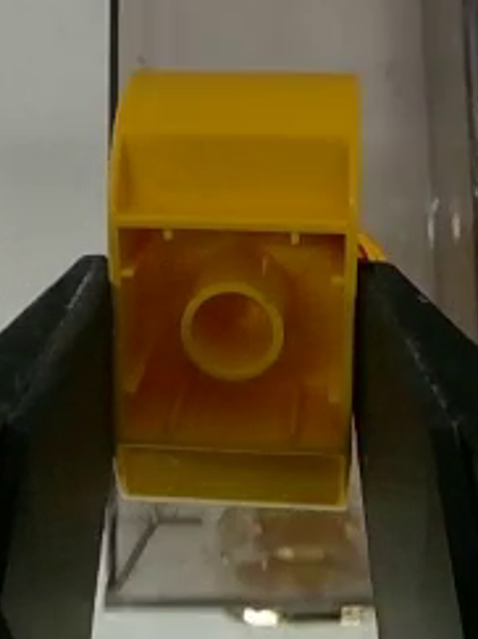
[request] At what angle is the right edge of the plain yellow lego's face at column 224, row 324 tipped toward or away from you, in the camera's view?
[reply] 5 deg toward
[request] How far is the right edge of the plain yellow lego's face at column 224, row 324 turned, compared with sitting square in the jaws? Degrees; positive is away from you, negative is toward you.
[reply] -4
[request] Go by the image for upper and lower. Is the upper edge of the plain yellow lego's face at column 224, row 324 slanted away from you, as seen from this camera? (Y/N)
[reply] N
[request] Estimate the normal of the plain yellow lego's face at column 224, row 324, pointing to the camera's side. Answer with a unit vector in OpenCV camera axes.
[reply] (-0.08, 0.18, -0.98)
